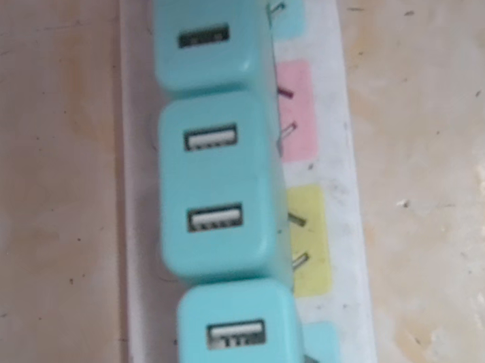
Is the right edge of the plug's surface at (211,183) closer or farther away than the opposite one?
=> Closer
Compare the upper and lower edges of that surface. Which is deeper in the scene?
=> The upper edge
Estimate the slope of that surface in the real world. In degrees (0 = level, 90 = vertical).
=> 2 degrees
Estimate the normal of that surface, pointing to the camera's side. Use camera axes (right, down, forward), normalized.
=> x=-0.21, y=-0.42, z=-0.88
